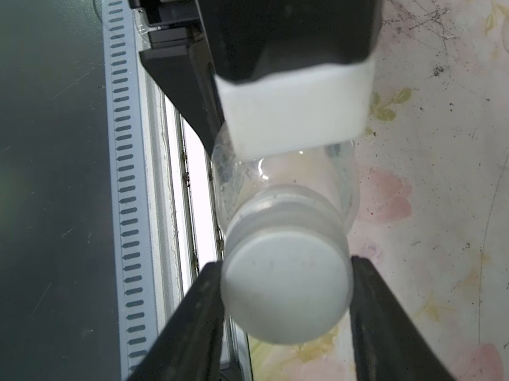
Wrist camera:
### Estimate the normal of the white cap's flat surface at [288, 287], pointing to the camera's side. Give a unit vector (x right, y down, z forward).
[-0.09, 0.50, -0.86]

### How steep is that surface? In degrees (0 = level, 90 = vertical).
27°

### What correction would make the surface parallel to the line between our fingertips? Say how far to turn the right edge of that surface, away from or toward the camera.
0°

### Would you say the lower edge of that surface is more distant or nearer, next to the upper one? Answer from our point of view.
more distant

